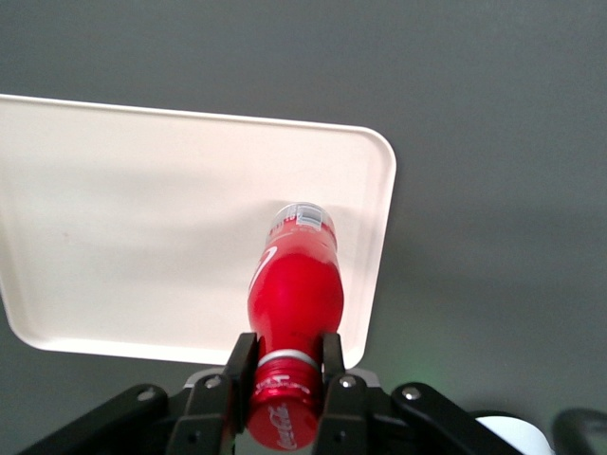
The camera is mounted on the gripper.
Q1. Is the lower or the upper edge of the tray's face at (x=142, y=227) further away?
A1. lower

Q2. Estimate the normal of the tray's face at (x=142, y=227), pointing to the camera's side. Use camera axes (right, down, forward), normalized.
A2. [-0.04, 0.38, -0.92]

